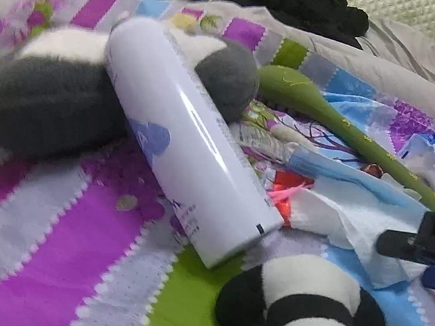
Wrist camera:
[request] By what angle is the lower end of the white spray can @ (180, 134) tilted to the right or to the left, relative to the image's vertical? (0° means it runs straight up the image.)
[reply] 29 degrees right
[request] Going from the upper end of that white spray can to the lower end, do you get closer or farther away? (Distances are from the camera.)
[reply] closer
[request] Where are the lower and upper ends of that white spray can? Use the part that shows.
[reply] (246, 247) and (121, 22)
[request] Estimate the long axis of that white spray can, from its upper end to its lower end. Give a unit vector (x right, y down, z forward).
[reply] (0.49, 0.81, -0.33)
